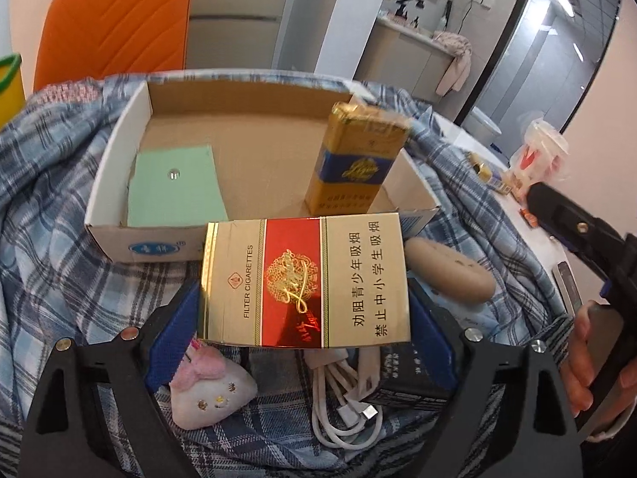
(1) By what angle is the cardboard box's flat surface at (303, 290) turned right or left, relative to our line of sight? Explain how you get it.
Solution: Normal (right, down, forward): (-0.11, -0.32, -0.94)
Result: left by 9°
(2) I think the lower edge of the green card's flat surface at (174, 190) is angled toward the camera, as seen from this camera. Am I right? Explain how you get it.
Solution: Normal (right, down, forward): (0.29, -0.60, -0.75)
Result: yep
